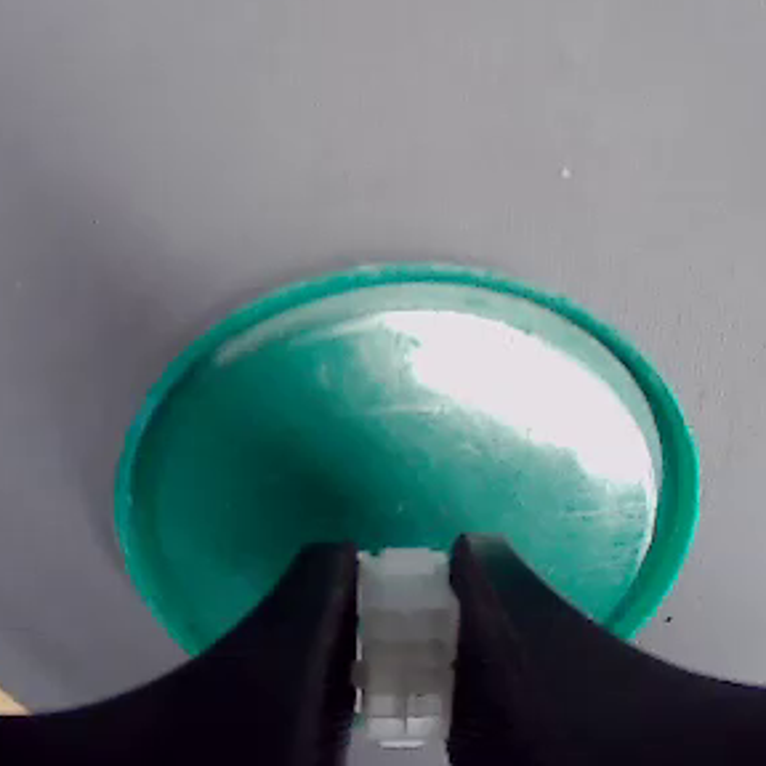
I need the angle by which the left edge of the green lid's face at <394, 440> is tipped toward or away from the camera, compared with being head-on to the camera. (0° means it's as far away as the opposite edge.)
toward by 1 degree
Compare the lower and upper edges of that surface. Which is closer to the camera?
upper
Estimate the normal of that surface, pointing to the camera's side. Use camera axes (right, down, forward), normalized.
x=0.00, y=0.18, z=-0.98
